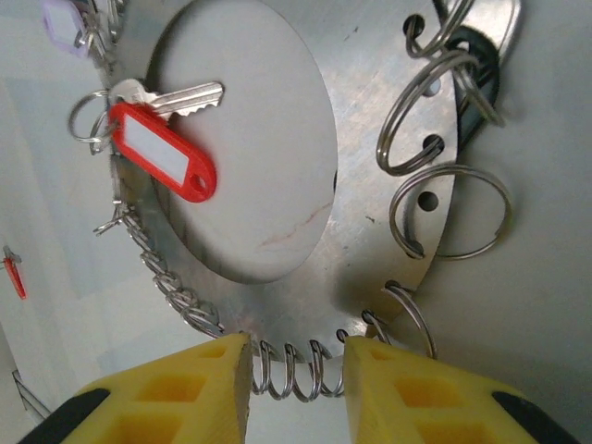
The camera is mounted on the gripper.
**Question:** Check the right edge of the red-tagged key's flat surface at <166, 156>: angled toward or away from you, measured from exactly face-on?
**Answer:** toward

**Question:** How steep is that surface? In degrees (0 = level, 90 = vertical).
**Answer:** 17 degrees

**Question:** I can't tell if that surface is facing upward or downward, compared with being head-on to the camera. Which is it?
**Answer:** down

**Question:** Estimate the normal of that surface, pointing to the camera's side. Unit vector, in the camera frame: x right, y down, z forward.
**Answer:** [-0.39, 0.40, -0.83]

